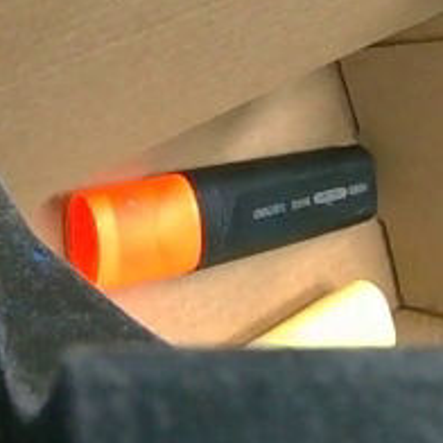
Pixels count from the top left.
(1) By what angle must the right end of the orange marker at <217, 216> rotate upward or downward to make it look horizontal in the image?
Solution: turn it 14° down
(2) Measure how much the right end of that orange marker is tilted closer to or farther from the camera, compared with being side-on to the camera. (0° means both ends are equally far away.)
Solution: 41° farther
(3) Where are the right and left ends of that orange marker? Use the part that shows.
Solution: <376, 176> and <65, 253>
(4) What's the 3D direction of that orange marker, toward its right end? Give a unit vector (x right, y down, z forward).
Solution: (0.73, -0.20, 0.65)
